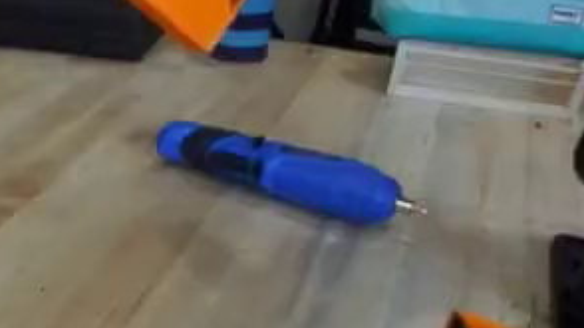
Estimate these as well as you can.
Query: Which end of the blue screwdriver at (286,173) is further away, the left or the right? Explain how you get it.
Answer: Ends: right (423,212); left (157,135)
Axis, left to right (right, down, forward): [0.90, 0.28, -0.34]
Result: left
